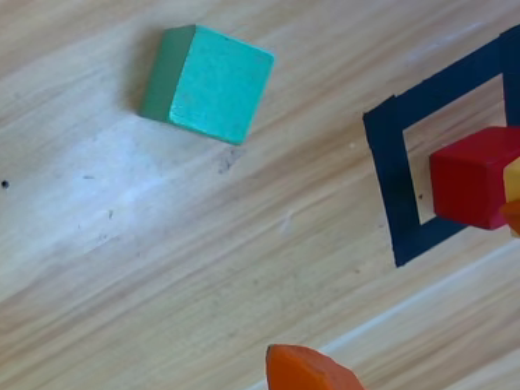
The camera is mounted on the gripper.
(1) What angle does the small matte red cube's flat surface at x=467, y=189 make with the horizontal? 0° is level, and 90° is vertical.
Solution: 90 deg
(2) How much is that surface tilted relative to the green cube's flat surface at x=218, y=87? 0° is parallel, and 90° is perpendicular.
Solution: 90 deg
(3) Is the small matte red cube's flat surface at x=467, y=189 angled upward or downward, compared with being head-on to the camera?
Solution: down
